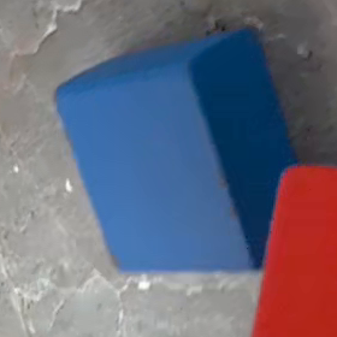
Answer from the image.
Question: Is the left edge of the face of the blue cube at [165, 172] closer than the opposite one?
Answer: no

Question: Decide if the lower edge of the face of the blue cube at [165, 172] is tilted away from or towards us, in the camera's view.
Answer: away

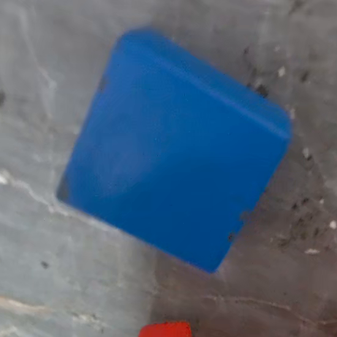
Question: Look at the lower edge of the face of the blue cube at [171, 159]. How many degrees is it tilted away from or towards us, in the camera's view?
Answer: 22 degrees away

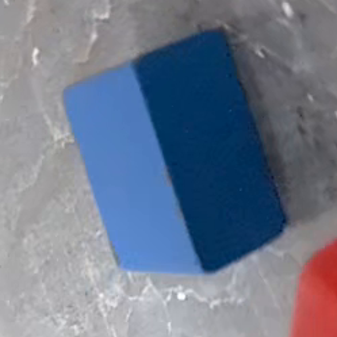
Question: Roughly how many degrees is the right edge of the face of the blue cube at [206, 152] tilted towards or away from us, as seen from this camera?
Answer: 26 degrees away

